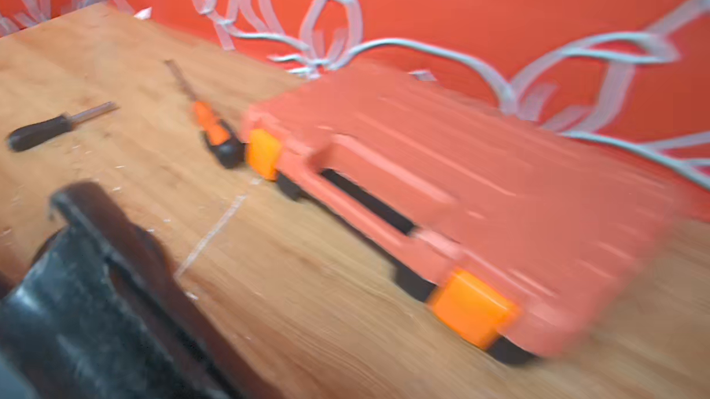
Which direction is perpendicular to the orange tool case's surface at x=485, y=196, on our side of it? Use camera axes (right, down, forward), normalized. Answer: (0.27, -0.73, -0.63)
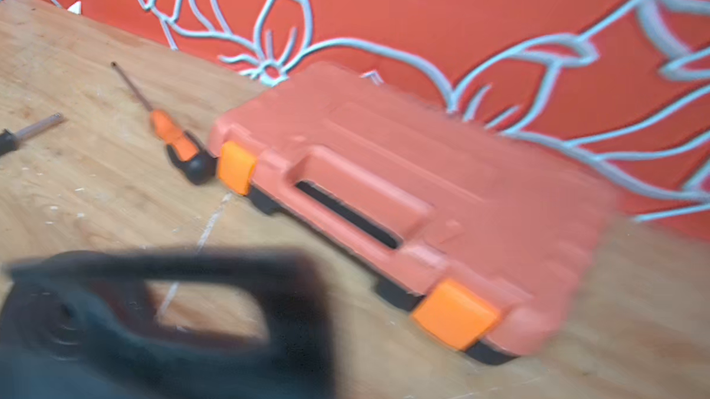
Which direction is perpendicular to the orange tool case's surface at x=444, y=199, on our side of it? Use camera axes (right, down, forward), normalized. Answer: (0.35, -0.73, -0.59)
